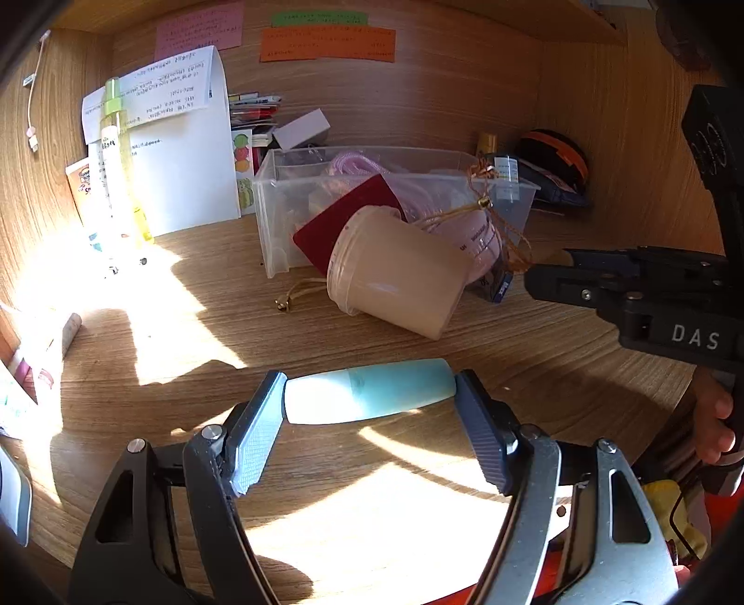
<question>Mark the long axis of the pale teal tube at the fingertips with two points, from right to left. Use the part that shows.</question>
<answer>x=453, y=374 and x=284, y=404</answer>
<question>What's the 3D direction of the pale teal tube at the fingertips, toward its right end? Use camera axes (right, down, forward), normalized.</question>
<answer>[0.98, -0.13, 0.17]</answer>
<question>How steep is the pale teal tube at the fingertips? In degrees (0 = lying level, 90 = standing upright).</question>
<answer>1°</answer>
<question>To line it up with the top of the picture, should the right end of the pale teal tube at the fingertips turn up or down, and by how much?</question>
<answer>turn it 10° down</answer>
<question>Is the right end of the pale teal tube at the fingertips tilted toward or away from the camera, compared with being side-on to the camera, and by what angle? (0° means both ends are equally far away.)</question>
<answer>7° away</answer>
